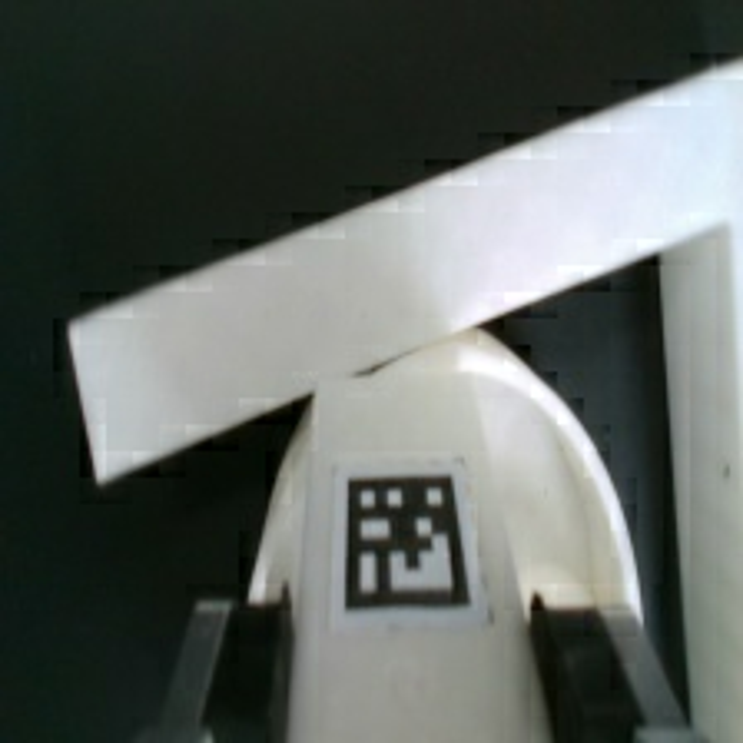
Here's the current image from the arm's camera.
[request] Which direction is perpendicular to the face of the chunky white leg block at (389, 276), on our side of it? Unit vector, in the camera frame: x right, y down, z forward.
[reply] x=0.09, y=0.19, z=-0.98
